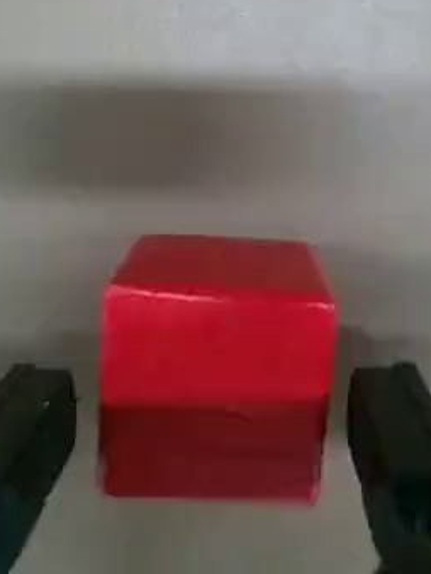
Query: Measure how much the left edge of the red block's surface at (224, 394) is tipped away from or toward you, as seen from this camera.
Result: Away from me by 2 degrees
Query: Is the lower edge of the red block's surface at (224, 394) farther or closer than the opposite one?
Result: Farther
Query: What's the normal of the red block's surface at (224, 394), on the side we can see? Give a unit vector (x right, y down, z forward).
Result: (-0.04, 0.31, -0.95)
